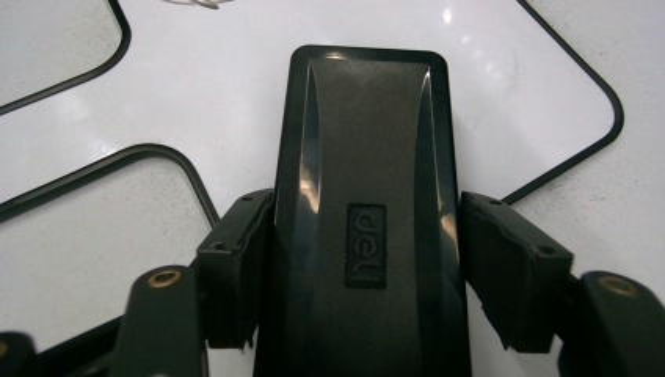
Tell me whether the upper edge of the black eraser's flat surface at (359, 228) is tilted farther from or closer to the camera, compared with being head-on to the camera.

Farther

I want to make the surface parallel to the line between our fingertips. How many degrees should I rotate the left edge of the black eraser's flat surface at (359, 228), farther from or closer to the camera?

Turn it closer to the camera by 2 deg

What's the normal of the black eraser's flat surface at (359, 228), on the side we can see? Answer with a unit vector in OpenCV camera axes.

[-0.02, -0.31, -0.95]

